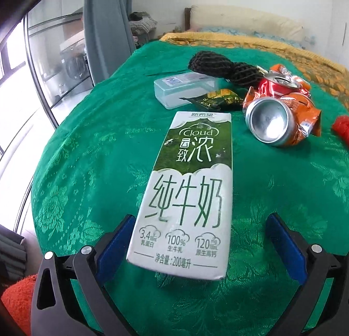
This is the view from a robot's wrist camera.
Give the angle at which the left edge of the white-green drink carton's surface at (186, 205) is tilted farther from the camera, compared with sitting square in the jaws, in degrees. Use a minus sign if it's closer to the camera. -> 3
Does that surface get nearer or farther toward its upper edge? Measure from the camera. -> farther
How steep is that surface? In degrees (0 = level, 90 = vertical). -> 2°
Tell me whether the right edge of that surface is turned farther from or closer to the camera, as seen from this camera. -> closer to the camera
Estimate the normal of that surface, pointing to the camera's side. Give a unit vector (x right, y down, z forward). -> (-0.18, -0.61, -0.77)
